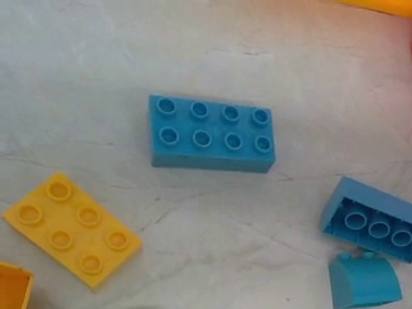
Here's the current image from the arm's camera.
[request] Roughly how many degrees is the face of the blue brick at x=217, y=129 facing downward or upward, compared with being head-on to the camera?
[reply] 25° upward
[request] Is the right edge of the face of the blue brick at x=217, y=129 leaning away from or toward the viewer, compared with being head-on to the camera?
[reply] away from the viewer
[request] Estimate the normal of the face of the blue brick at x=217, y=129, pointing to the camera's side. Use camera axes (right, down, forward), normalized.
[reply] x=0.14, y=-0.38, z=-0.92
